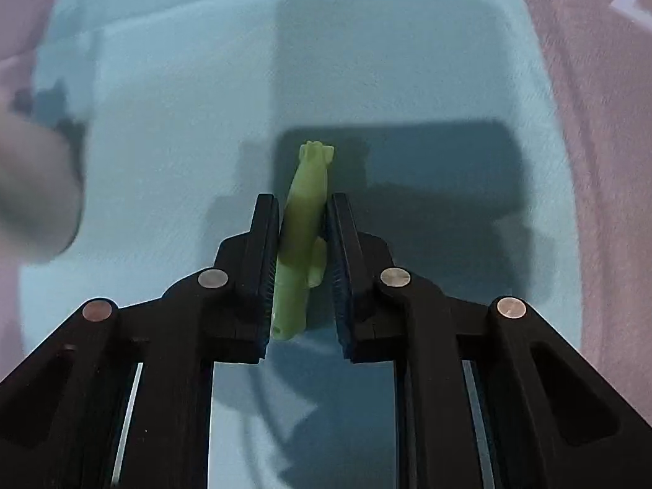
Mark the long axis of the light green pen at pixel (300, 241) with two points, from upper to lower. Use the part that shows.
(313, 141) and (287, 341)
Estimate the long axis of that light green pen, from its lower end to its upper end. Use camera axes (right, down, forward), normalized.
x=0.12, y=-0.99, z=-0.02
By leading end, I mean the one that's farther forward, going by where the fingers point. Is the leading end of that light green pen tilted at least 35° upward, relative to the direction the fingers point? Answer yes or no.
yes
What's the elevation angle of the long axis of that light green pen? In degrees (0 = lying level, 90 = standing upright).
1°
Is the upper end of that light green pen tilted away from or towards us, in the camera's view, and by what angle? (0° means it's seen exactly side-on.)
1° towards
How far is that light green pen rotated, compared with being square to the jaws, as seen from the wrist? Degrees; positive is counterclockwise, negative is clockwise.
-9
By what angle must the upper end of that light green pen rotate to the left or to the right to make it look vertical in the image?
turn it 8° left
